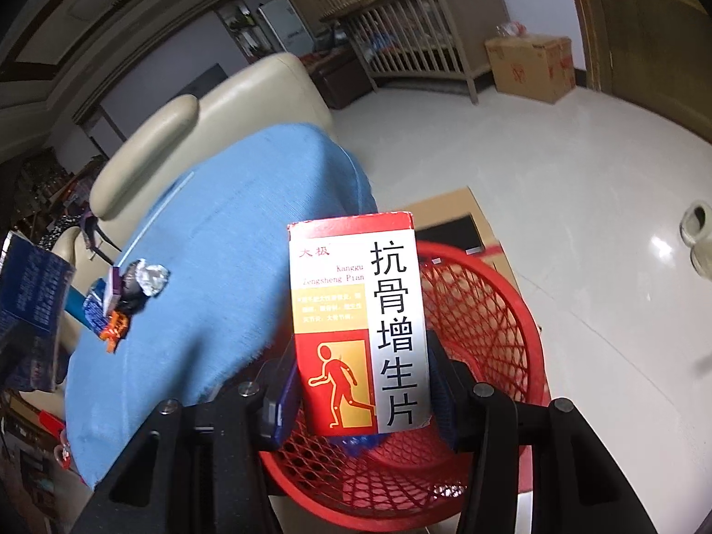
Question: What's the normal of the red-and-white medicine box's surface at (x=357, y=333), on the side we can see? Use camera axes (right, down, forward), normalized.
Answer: [-0.01, -0.12, -0.99]

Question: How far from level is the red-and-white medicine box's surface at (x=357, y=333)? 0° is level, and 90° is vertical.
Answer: 40°

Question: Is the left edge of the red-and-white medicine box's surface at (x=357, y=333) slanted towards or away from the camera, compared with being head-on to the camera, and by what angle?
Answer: 0°

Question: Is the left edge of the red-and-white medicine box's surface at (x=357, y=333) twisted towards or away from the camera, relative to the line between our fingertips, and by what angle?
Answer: 0°

